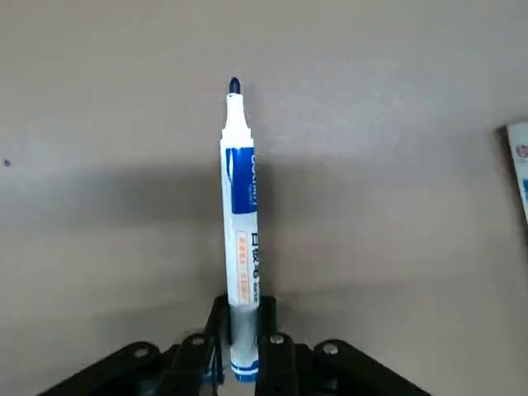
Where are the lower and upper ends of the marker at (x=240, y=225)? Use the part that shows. (x=246, y=382) and (x=235, y=77)
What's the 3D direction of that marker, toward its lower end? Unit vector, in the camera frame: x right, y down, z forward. (0.03, 1.00, 0.06)
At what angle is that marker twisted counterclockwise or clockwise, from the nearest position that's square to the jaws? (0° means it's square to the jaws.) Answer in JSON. {"direction": "counterclockwise", "degrees": 1}
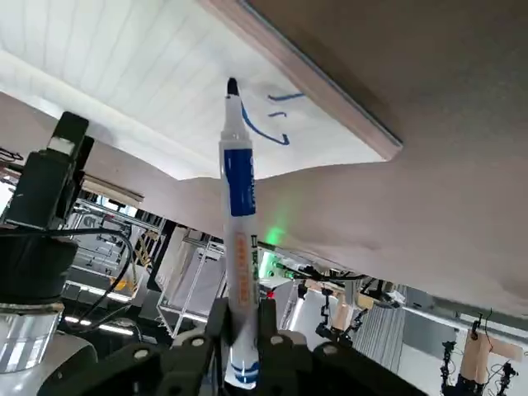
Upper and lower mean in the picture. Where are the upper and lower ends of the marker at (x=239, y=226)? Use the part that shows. (x=232, y=77) and (x=248, y=385)
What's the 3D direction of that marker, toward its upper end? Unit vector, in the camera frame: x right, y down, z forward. (-0.04, -0.98, -0.17)
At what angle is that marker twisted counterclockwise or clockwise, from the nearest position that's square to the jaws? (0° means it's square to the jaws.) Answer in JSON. {"direction": "counterclockwise", "degrees": 2}
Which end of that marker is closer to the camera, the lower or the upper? The upper end.
